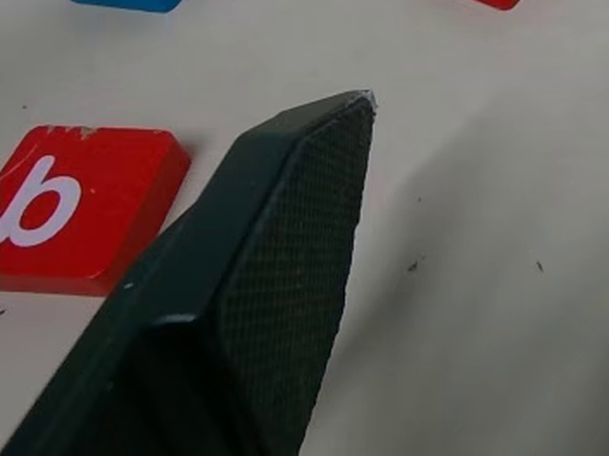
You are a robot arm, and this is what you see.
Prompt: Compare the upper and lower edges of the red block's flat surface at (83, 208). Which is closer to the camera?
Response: Lower

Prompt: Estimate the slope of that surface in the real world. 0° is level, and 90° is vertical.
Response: 2 deg

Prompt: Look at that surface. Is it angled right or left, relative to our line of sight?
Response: Left

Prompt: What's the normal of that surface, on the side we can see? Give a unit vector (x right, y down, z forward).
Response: [-0.30, -0.45, -0.84]

